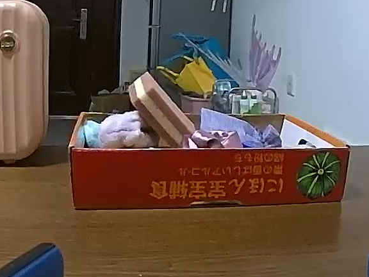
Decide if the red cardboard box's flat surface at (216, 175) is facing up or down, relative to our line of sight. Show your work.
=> Normal (right, down, forward): x=0.15, y=0.28, z=-0.95
Result: Down.
